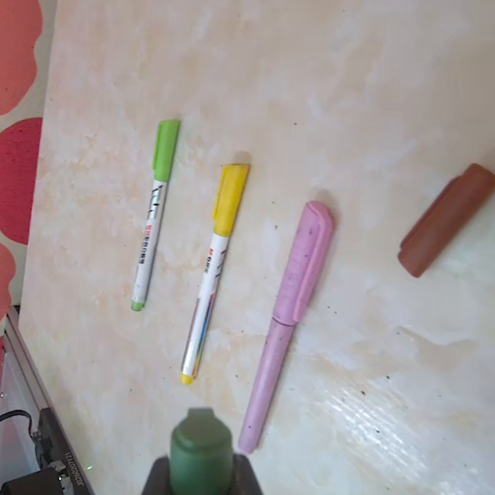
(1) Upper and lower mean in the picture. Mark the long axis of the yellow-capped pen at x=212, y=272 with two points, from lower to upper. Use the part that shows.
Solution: x=185, y=384 and x=237, y=162
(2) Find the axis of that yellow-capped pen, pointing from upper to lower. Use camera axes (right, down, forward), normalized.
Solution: (-0.25, 0.93, 0.26)
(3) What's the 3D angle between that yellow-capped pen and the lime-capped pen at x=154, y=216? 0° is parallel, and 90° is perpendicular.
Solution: 2°.
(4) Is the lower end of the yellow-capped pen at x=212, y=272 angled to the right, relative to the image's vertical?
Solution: No.
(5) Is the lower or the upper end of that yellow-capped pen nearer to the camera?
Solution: Upper.
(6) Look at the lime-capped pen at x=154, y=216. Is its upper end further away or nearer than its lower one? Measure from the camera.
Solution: Nearer.
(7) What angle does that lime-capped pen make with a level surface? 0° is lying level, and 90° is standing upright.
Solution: 0°.
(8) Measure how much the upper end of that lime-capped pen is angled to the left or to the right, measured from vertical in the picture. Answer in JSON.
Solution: {"direction": "right", "degrees": 10}
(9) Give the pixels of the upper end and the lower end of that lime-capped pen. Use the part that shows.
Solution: x=171, y=118 and x=137, y=311
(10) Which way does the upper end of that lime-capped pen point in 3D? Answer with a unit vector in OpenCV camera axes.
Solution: (0.24, -0.94, -0.23)
